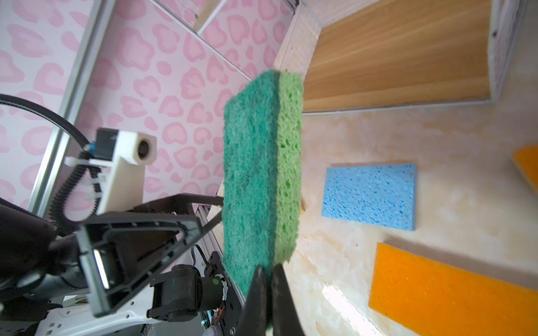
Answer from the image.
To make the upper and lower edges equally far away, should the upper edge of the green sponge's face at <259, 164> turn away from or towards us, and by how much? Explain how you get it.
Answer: Normal (right, down, forward): [-0.86, 0.00, -0.51]
Result: turn it 1 deg towards us
